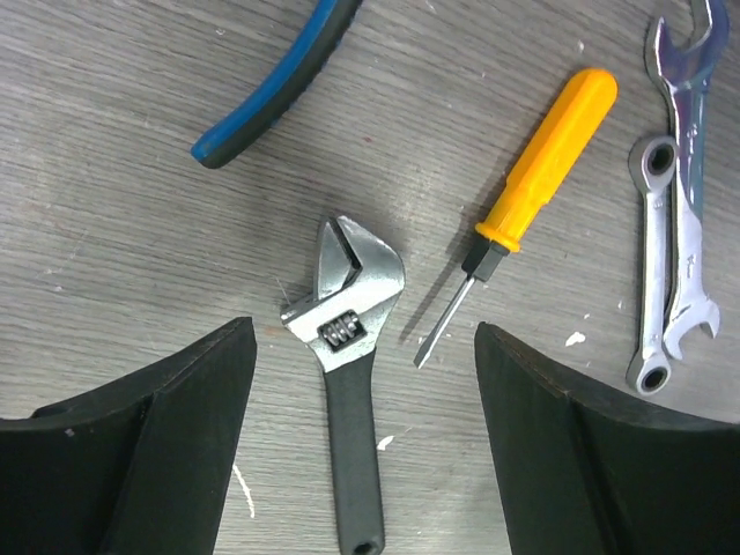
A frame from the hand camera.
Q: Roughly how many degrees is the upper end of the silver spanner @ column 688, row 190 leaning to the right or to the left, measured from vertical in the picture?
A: Left by 1°.
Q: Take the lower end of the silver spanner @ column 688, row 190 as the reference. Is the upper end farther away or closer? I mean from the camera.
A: Closer.
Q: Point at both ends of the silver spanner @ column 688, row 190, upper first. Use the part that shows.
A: column 685, row 2 and column 691, row 360
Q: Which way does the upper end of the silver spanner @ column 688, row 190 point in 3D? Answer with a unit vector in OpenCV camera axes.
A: x=-0.33, y=-0.83, z=-0.44
